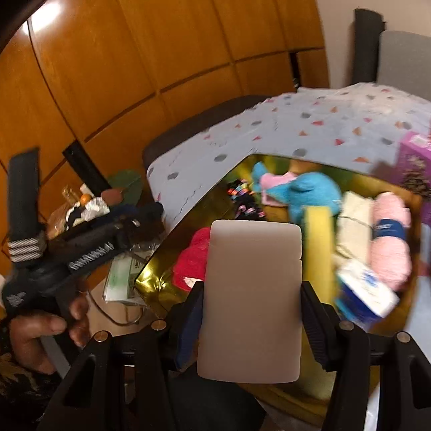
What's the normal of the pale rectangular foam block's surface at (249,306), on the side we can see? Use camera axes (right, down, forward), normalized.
[-0.17, -0.45, -0.87]

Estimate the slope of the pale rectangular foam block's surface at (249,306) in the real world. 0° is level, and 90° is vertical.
20 degrees

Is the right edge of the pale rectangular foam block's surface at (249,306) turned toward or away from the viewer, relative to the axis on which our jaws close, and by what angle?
toward the viewer by 1 degree

